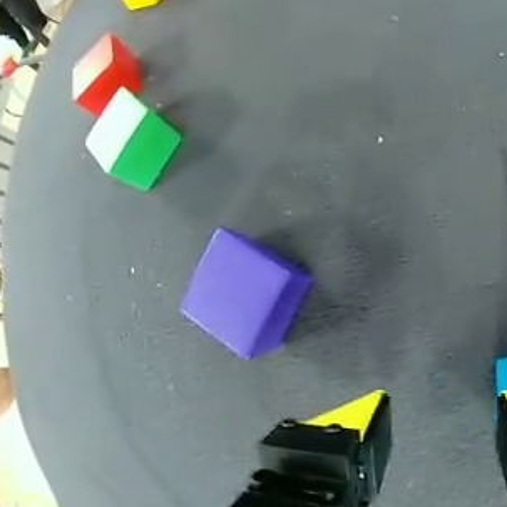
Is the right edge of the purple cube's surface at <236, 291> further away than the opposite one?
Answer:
nope
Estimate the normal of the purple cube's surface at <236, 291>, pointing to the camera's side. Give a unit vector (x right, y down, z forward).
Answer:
(-0.37, -0.10, -0.92)
